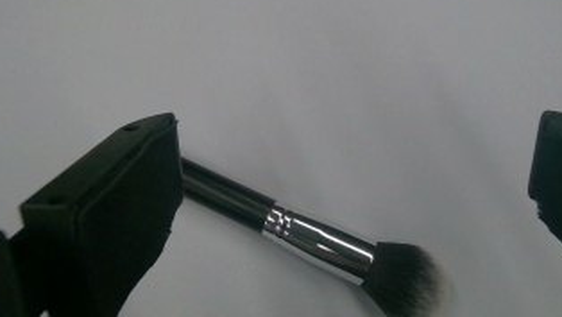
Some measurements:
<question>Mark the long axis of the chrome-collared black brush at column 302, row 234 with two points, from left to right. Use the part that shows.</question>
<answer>column 176, row 173 and column 438, row 298</answer>
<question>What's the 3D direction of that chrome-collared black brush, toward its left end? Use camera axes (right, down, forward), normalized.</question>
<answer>(-0.89, -0.41, 0.19)</answer>
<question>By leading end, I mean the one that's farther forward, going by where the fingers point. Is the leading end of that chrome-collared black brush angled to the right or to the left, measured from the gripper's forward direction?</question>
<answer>Left</answer>
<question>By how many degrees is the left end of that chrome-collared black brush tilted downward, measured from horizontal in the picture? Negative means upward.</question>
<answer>-25</answer>
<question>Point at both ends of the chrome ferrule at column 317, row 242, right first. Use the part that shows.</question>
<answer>column 369, row 267 and column 266, row 217</answer>
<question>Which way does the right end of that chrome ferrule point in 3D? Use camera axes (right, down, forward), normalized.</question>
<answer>(0.89, 0.41, -0.18)</answer>
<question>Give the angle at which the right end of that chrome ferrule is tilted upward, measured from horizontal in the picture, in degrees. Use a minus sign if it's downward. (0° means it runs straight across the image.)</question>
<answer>-26</answer>
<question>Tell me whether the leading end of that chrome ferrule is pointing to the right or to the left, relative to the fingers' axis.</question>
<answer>Left</answer>
